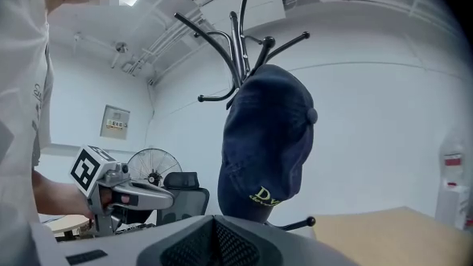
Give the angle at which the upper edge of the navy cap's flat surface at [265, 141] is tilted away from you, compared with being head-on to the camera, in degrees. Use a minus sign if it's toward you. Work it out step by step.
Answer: Normal (right, down, forward): [-0.42, 0.03, -0.91]
Result: -5
